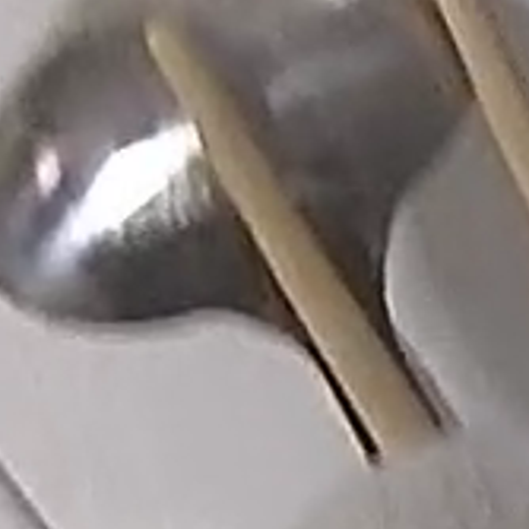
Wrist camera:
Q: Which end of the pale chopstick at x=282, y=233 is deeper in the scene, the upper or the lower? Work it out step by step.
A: Ends: upper x=156, y=13; lower x=415, y=450
Axis, lower to upper (right, down, forward): (-0.53, -0.83, 0.19)
Result: Upper
